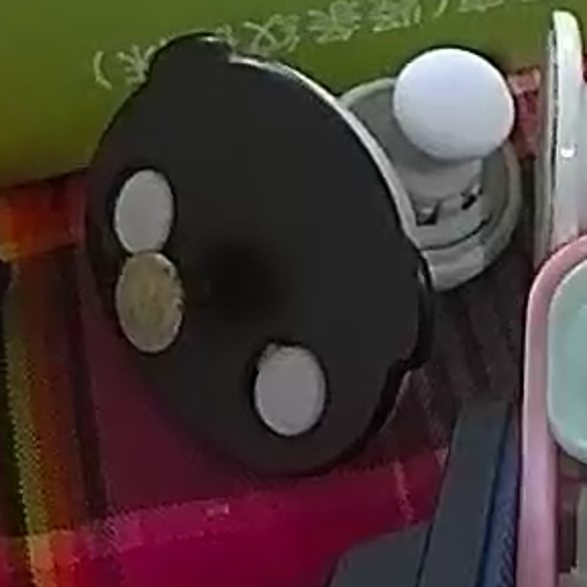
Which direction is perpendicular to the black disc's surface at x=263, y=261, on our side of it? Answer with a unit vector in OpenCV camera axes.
x=-0.57, y=0.06, z=-0.82
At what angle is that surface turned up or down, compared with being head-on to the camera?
down by 2°
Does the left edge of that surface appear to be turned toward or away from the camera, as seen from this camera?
away from the camera
